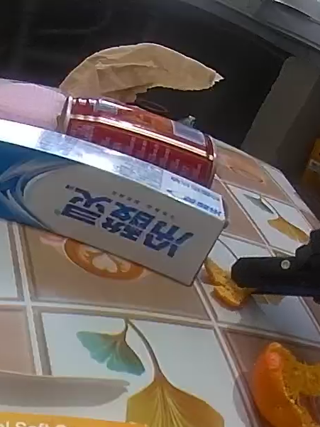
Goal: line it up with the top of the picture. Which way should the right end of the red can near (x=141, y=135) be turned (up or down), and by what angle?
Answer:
turn it up by 21 degrees
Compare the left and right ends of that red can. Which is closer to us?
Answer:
left
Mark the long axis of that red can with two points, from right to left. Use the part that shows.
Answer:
(x=218, y=169) and (x=61, y=109)
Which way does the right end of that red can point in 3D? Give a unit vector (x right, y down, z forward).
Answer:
[0.90, 0.35, 0.26]
